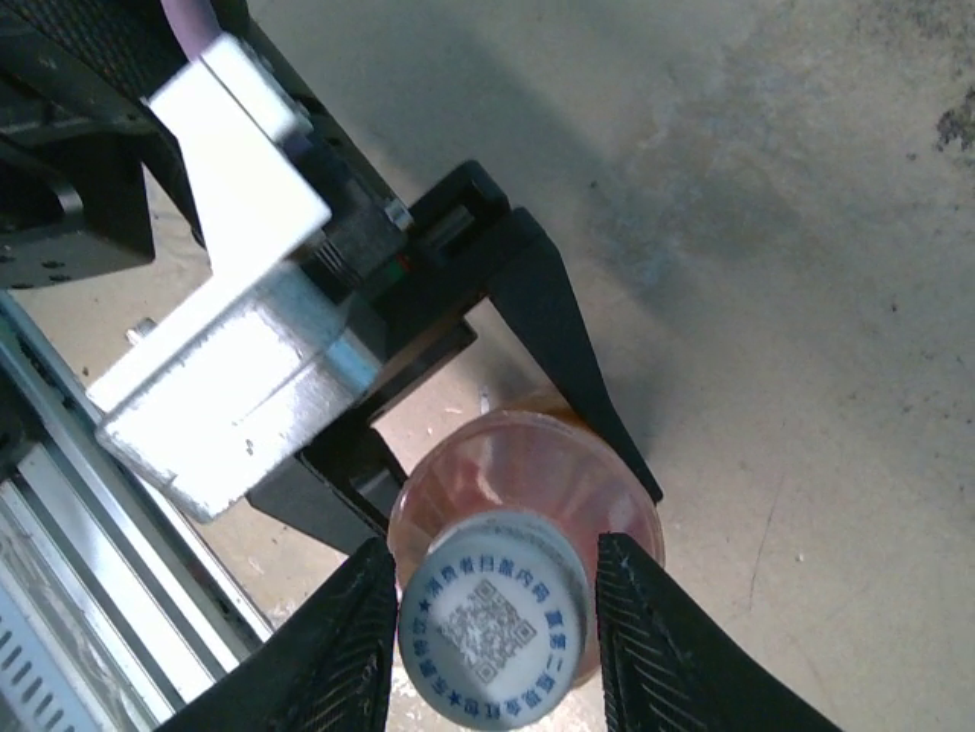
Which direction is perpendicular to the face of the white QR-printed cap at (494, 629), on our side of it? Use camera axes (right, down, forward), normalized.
[-0.14, -0.08, -0.99]
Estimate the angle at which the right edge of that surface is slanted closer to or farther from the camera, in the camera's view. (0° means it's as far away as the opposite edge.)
8 degrees closer
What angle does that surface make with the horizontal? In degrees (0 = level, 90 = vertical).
5 degrees
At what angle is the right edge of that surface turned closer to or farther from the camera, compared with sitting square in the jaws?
7 degrees closer
